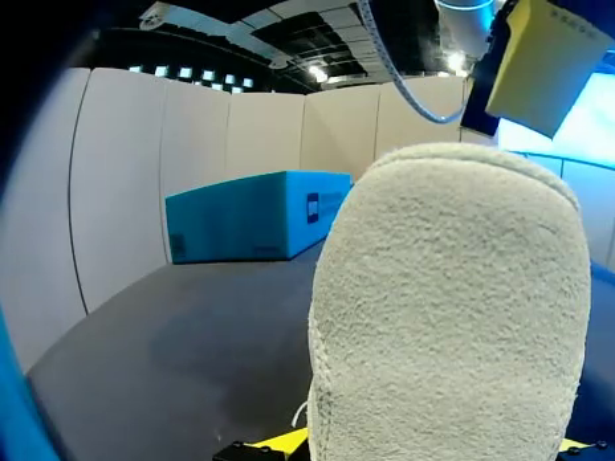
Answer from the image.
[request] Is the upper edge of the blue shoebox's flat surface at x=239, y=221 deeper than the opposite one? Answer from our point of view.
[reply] No.
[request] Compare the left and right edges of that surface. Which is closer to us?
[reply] The right edge.
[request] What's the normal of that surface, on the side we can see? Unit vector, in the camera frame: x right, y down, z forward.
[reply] [-0.39, 0.21, -0.90]
